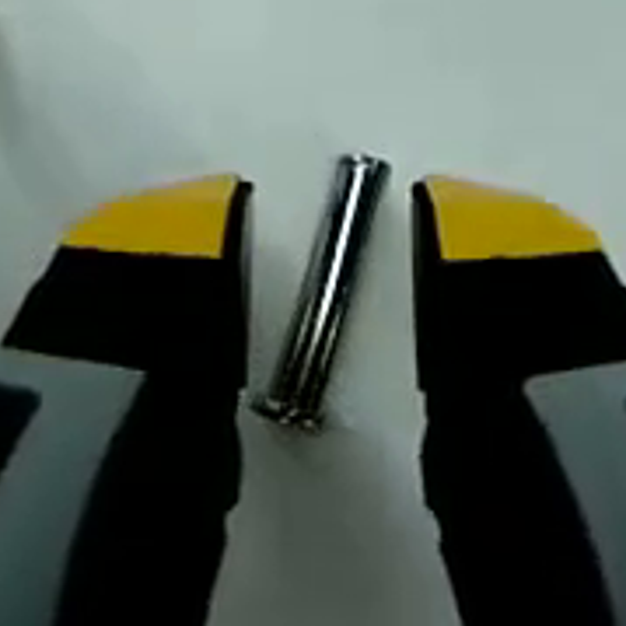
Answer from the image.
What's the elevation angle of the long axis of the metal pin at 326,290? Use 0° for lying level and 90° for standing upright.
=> 3°.
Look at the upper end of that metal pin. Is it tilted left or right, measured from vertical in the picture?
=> Right.
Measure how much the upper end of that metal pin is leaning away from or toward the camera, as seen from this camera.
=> Away by 5°.
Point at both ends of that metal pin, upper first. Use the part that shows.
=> 364,154 and 285,424
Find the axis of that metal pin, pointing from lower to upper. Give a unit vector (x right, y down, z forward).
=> x=0.27, y=-0.96, z=0.05
